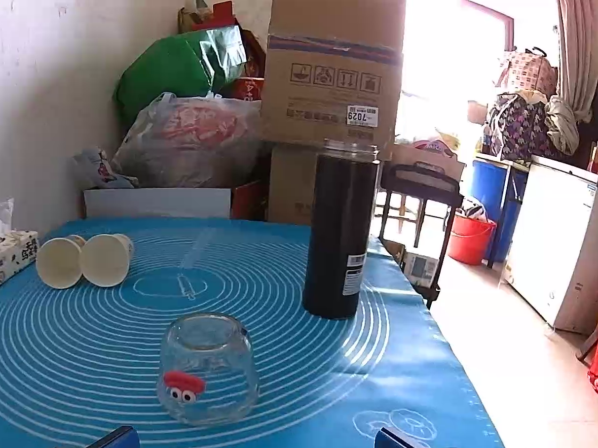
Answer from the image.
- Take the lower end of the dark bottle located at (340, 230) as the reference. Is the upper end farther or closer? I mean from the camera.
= Closer.
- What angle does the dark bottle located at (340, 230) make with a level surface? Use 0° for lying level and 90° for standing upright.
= 88 degrees.
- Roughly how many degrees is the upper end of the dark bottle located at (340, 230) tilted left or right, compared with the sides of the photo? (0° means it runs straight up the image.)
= Right by 8 degrees.
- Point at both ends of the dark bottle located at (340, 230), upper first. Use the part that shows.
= (351, 142) and (327, 318)
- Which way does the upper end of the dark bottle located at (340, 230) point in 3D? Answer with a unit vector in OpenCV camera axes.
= x=0.10, y=-0.97, z=-0.22
